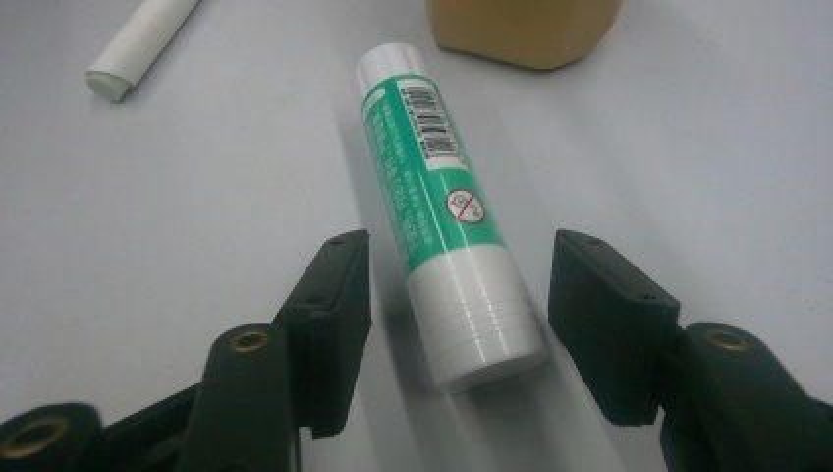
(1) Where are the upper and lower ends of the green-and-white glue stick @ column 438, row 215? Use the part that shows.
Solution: column 385, row 43 and column 488, row 382
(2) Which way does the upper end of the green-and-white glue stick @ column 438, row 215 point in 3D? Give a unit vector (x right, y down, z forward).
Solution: x=-0.24, y=-0.88, z=0.42
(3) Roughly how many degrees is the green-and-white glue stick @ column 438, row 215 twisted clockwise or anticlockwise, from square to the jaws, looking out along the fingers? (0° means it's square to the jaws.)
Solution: anticlockwise by 19 degrees
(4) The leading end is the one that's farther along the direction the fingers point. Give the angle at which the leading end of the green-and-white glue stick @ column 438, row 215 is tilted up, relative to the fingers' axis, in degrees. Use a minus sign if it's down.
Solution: 47
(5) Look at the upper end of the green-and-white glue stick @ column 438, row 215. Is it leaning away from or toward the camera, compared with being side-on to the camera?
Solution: away
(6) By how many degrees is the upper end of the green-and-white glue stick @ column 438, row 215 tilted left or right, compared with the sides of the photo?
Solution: left by 17 degrees
